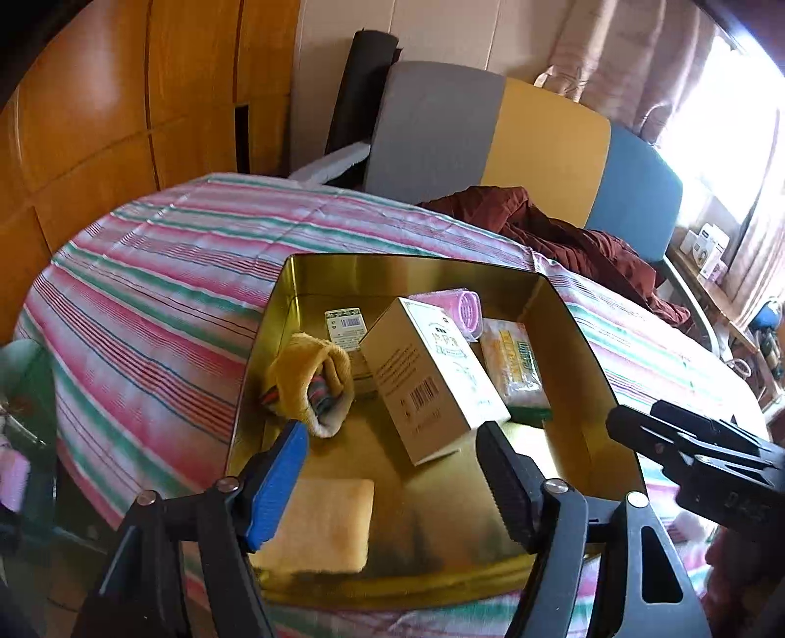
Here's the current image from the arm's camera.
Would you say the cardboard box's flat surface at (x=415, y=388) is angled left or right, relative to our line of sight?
left

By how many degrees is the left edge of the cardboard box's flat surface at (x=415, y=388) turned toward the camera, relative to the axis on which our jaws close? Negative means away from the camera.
-47

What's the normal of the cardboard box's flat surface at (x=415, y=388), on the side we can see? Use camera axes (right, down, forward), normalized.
[-0.72, -0.11, -0.69]

